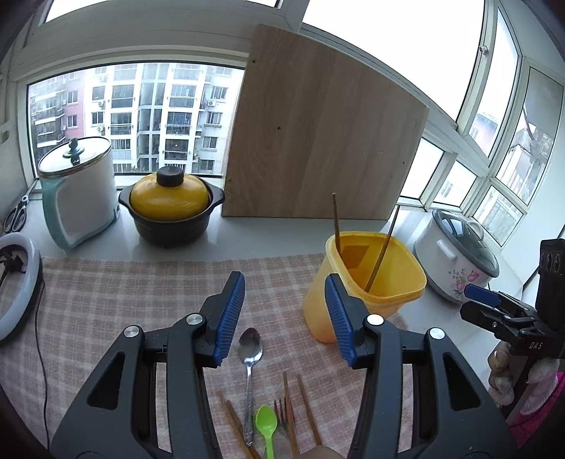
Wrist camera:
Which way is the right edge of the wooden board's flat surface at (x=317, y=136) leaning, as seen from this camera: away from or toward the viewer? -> Away
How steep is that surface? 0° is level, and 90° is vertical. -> 83°
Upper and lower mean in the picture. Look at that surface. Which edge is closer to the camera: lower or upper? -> Upper
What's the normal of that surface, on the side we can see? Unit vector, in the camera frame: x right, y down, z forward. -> (0.35, 0.56, -0.75)
